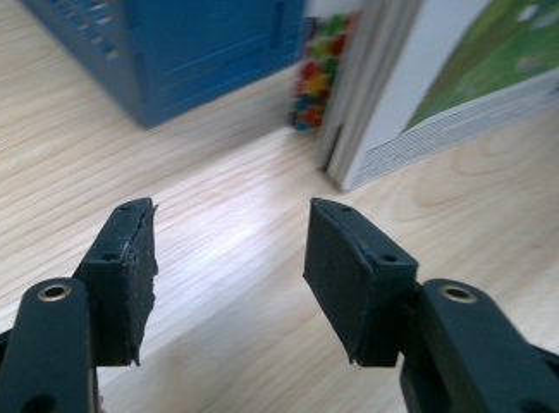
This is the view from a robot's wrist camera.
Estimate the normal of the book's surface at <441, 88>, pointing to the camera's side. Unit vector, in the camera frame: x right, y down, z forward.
[0.54, 0.68, -0.50]
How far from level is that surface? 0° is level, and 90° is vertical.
87°
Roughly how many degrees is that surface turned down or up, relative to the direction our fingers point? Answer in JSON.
{"direction": "down", "degrees": 30}
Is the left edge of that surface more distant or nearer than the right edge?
Nearer
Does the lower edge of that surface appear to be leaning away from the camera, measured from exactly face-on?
Yes
